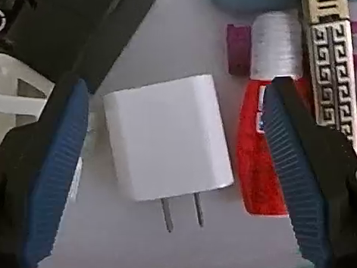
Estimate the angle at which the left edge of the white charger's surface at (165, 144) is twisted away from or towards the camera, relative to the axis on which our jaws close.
5° away
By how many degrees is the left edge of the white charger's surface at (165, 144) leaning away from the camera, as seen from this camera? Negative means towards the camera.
5
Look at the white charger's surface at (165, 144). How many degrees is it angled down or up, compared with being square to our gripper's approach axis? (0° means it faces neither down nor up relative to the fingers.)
33° up
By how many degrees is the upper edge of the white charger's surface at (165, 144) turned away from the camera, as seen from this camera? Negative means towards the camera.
-4
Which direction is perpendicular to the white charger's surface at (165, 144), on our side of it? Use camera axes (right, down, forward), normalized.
[-0.06, 0.04, -1.00]
